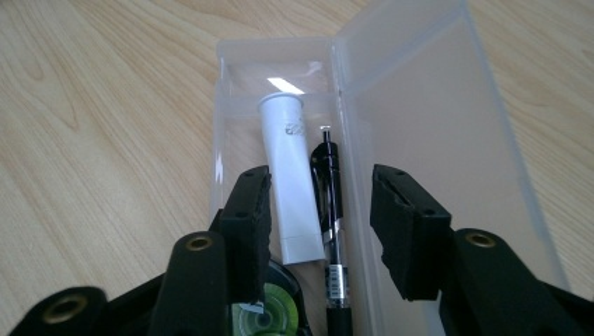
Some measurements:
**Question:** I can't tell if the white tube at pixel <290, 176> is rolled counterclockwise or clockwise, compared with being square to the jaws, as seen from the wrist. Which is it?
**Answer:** CCW

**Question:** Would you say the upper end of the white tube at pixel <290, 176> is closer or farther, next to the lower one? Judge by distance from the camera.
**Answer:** farther

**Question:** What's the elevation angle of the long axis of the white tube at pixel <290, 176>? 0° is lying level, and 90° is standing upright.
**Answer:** 9 degrees

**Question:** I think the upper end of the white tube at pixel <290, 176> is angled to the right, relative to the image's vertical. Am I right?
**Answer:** no

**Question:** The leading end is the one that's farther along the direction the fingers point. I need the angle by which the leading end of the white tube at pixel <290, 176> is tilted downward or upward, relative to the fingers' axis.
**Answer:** up by 60 degrees

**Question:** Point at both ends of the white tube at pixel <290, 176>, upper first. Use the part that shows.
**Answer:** <277, 93> and <304, 261>

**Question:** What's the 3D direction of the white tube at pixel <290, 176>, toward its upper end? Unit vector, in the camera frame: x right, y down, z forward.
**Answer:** x=-0.16, y=-0.97, z=0.21

